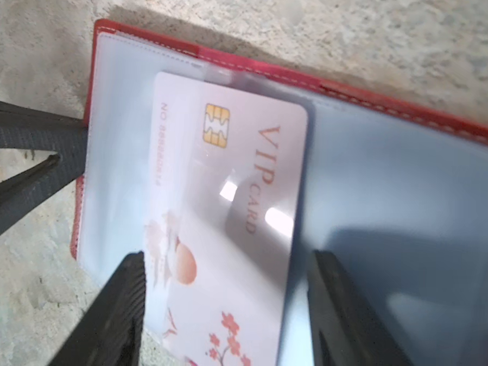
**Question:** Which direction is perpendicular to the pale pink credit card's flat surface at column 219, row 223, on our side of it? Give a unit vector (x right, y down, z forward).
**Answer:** (-0.57, 0.24, -0.78)

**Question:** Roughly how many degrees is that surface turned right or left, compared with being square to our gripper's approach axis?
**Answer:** Left by 41 degrees

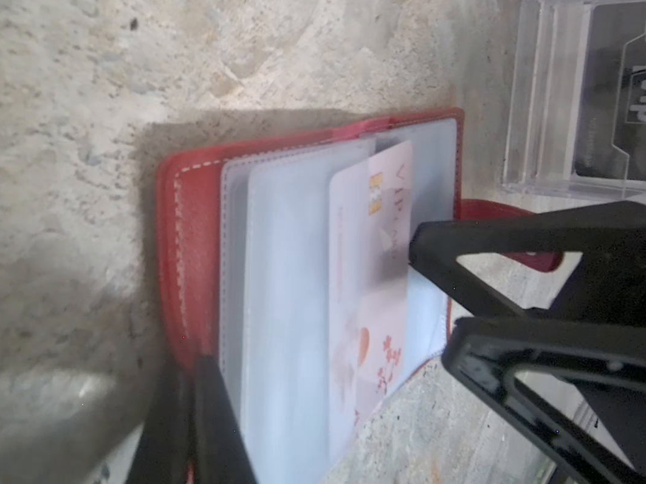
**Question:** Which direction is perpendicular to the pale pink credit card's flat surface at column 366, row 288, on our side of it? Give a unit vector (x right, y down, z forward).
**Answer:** (0.81, 0.25, -0.53)

